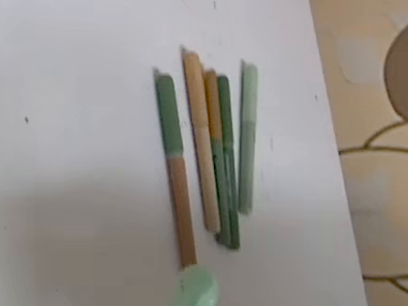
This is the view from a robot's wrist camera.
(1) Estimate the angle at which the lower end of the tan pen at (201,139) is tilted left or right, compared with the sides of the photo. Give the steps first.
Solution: Ends: lower (213,234); upper (190,49)
Result: 7 deg right
